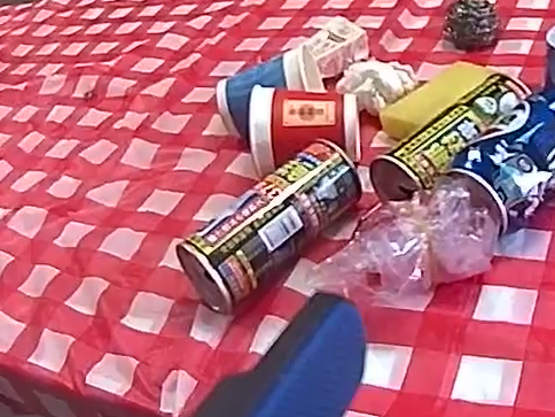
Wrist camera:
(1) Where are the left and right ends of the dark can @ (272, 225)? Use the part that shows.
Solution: (195, 293) and (352, 159)
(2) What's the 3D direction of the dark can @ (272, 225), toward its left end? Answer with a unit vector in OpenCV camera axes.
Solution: (-0.72, 0.57, -0.41)
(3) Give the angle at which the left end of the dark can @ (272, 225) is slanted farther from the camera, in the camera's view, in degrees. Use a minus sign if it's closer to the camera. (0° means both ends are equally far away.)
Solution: -23
